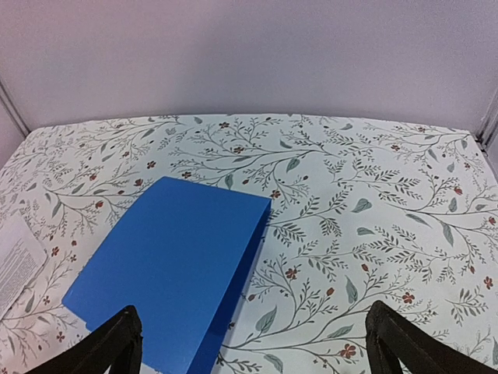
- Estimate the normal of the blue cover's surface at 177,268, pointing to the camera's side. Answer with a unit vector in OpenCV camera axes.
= x=-0.08, y=-0.77, z=-0.63
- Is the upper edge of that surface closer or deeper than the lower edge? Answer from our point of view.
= deeper
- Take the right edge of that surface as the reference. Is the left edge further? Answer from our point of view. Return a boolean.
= true
